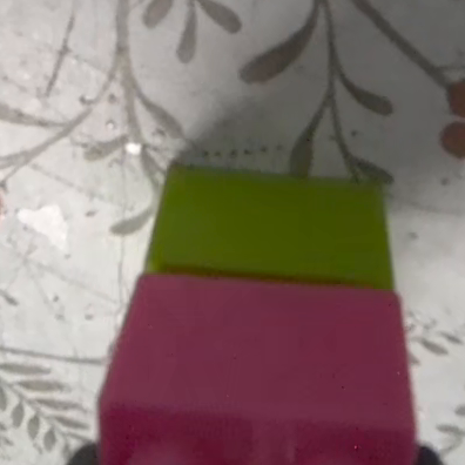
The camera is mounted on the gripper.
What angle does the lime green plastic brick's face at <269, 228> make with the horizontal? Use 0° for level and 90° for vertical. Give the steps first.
Normal (right, down, forward): [0.04, -0.81, -0.59]
Up: [-0.09, 0.64, -0.76]
Result: 86°
